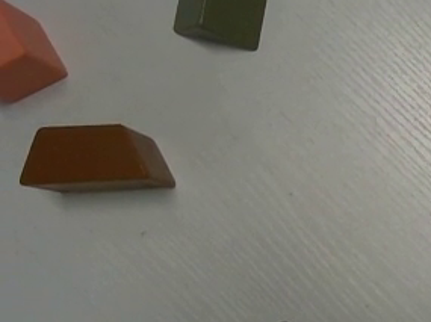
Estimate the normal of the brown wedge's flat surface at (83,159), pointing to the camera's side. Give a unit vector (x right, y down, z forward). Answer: [-0.32, -0.14, -0.94]
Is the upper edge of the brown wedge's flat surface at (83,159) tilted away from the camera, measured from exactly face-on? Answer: yep
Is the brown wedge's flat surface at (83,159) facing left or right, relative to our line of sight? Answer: left
